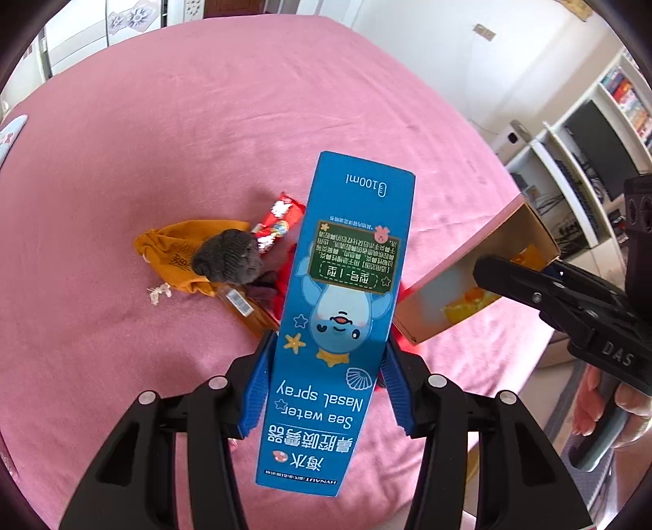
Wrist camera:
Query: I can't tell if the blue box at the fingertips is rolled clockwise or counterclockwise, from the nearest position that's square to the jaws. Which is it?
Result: CW
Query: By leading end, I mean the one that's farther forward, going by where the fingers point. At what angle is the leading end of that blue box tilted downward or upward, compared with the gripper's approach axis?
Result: up by 69°
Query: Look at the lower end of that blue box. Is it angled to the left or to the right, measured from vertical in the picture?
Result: left
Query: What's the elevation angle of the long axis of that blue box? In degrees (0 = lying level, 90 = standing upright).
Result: 17°
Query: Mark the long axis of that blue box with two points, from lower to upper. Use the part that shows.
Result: (295, 494) and (369, 159)
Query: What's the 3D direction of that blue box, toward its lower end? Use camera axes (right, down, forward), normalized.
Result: x=-0.21, y=0.97, z=-0.12
